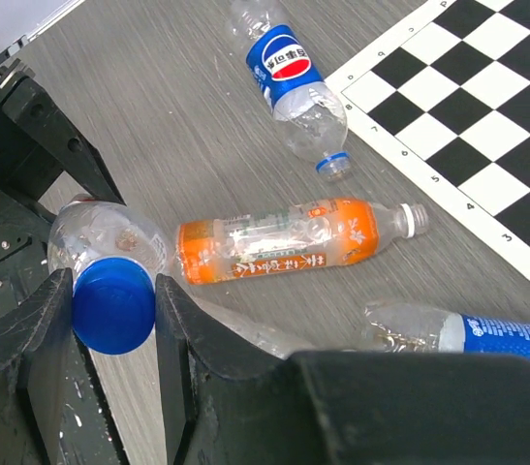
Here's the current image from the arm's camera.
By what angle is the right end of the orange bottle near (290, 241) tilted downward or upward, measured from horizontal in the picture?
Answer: 10 deg up.
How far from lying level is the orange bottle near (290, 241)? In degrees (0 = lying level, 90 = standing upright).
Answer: 1 deg.
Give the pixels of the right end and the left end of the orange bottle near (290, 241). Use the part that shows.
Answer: (427, 216) and (176, 261)
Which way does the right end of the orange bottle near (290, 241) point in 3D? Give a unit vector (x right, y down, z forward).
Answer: [0.98, -0.19, -0.02]
